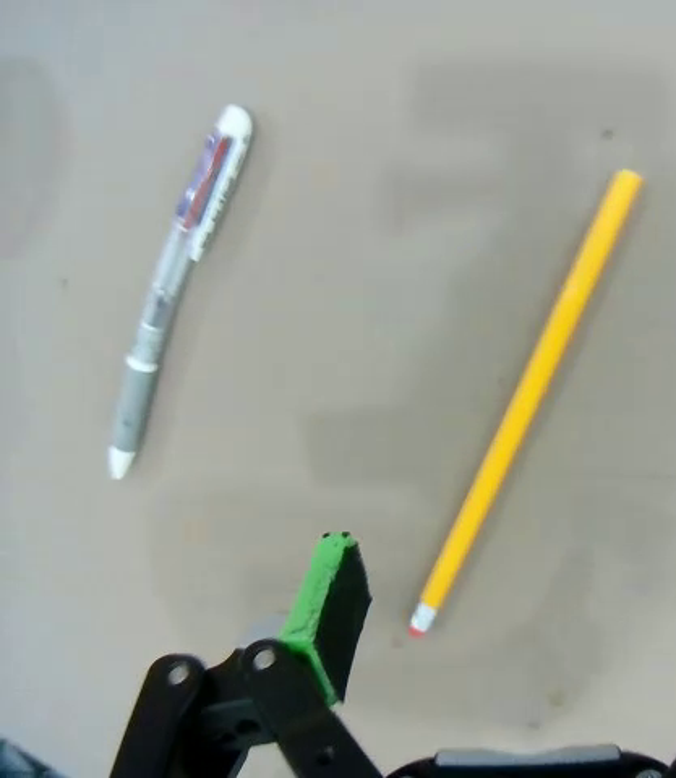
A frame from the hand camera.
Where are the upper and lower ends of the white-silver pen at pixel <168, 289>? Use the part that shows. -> <244, 109> and <115, 478>
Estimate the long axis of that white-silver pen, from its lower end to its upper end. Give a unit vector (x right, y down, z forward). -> (0.39, -0.84, -0.36)
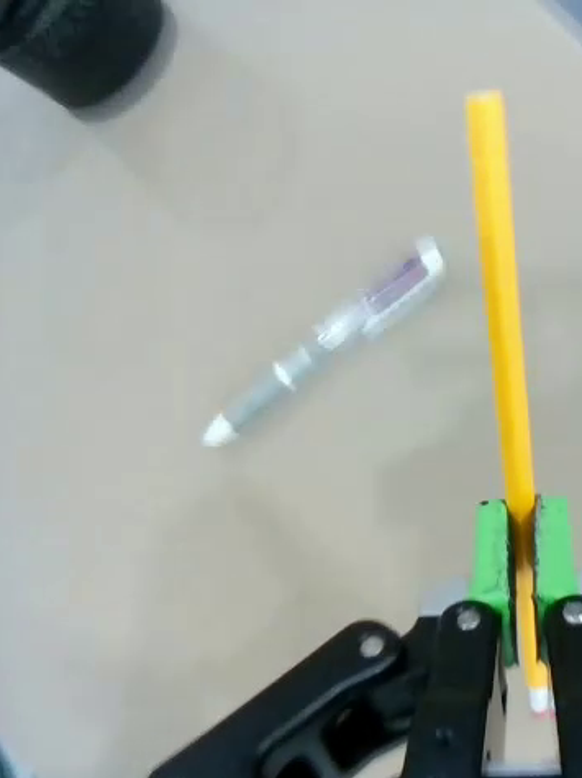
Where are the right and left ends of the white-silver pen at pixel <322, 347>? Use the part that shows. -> <446, 258> and <203, 443>
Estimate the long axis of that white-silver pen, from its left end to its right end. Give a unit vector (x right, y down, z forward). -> (0.78, -0.59, -0.20)
